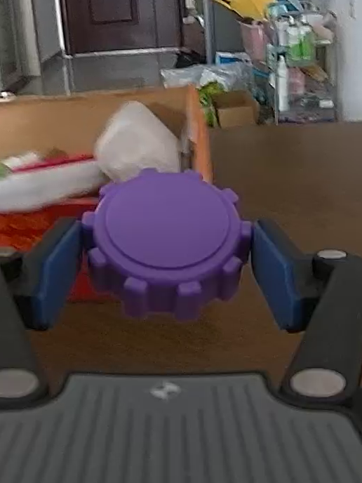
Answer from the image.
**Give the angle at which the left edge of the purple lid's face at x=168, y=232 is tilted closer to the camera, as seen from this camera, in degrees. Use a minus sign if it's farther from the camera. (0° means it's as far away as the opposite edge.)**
3

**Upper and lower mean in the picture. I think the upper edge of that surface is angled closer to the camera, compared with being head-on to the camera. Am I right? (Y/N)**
N

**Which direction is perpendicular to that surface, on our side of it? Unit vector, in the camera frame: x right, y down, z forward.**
(0.05, -0.66, -0.75)

